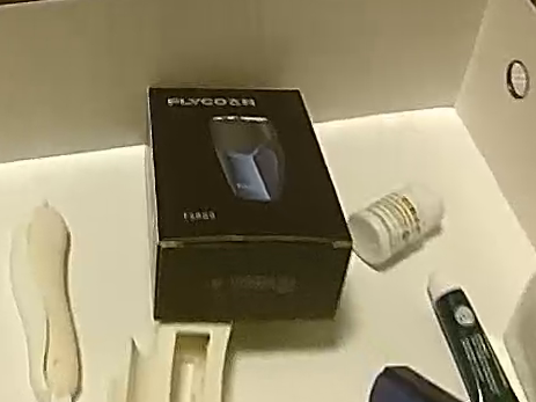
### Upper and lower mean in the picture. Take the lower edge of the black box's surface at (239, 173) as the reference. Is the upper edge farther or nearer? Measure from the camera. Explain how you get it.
Normal (right, down, forward): (0.12, -0.80, -0.58)
Result: Farther.

